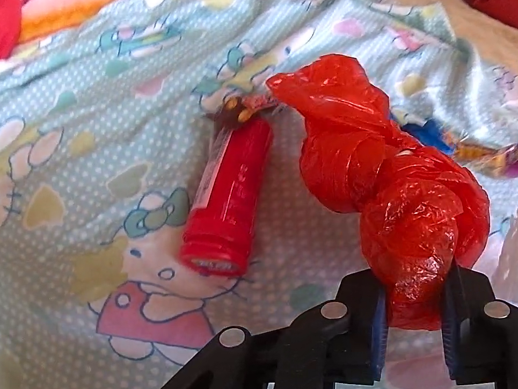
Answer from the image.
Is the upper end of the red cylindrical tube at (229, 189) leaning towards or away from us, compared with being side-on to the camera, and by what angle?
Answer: 35 degrees away
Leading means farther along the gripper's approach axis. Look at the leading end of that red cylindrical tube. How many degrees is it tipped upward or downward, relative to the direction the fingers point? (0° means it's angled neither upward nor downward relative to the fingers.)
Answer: 37 degrees up
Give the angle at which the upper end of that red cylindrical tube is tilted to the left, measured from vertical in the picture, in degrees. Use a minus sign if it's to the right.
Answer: -13
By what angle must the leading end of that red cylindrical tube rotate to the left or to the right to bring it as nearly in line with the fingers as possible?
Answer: Turn it 8 degrees right
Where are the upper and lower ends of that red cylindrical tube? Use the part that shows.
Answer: (253, 102) and (213, 277)
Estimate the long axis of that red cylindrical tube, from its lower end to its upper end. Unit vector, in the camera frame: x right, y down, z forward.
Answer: x=0.16, y=-0.83, z=0.54
